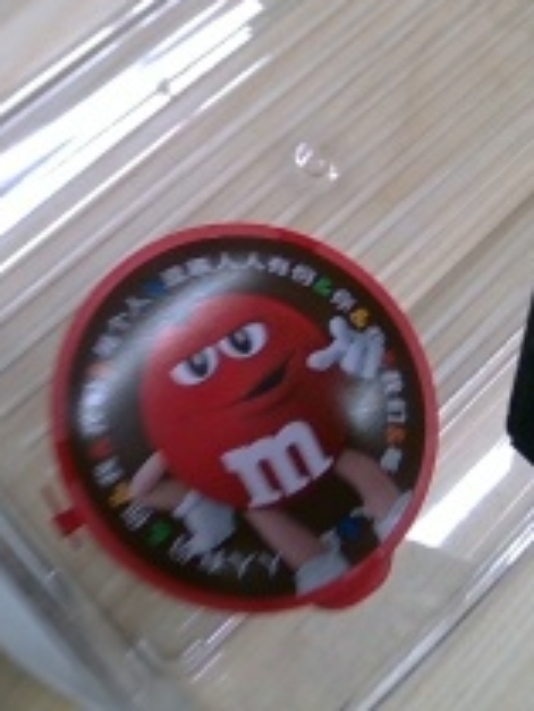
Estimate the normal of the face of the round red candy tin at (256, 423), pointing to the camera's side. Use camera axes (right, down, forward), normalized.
x=0.16, y=-0.15, z=-0.97
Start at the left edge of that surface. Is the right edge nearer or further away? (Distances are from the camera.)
Further away
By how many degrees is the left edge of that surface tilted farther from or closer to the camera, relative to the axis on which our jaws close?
0°
